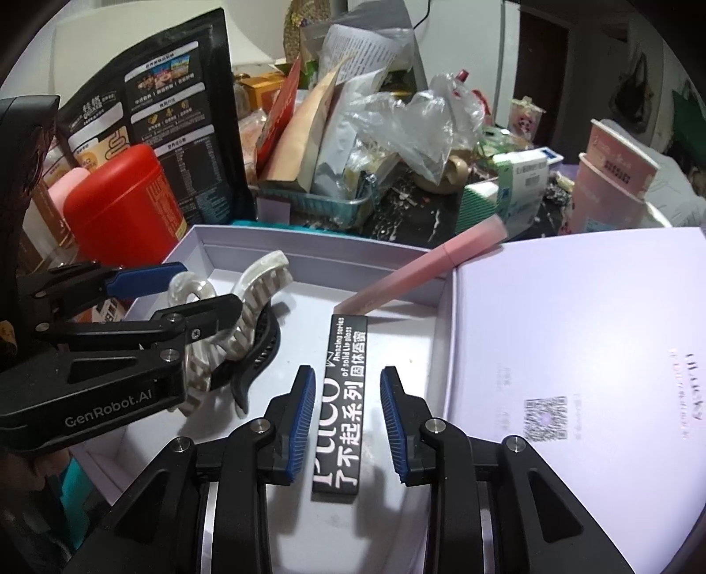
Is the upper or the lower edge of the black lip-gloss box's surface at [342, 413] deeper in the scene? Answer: the upper edge
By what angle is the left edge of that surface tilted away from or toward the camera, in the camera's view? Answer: away from the camera by 6°
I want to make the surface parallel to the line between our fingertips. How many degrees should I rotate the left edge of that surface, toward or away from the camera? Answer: turn it toward the camera by 5°
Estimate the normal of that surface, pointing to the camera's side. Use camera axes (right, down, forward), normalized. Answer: [-0.06, -0.64, -0.76]
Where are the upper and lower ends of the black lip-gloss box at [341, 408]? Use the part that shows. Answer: [351, 314] and [331, 500]
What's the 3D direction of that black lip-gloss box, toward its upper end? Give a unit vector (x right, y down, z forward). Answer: [0.08, -0.77, 0.64]
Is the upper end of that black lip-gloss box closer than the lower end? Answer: no
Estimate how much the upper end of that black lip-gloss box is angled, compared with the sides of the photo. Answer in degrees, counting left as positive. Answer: -6
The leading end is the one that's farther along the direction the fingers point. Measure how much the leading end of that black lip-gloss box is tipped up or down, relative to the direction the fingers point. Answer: up by 38°
